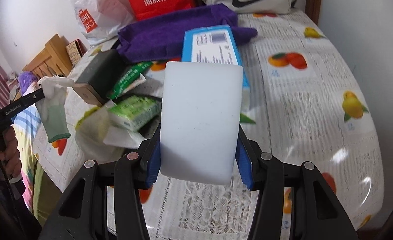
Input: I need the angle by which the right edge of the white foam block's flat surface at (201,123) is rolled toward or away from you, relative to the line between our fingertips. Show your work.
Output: Normal (right, down, forward): x=-0.13, y=0.12, z=-0.98
Line between the fingertips: x=1.00, y=0.00, z=-0.02
Result: 7 degrees toward me
